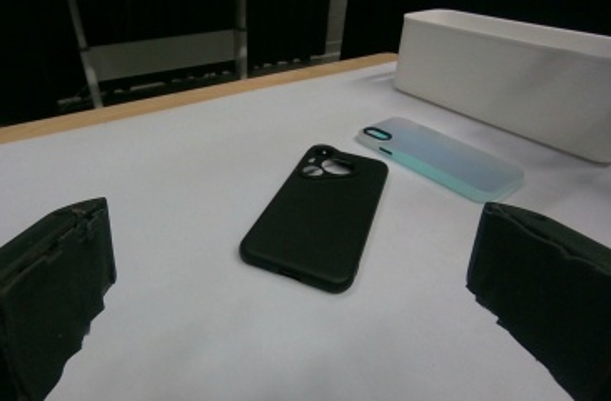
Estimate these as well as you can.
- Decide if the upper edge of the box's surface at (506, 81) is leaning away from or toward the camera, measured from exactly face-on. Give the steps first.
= Normal (right, down, forward): x=-0.76, y=0.38, z=-0.53
Result: Toward.
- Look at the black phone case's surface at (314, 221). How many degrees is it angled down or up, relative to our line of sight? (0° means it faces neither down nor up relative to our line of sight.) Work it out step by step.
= Normal (right, down, forward): x=0.11, y=-0.80, z=-0.60
Result: 50° up.
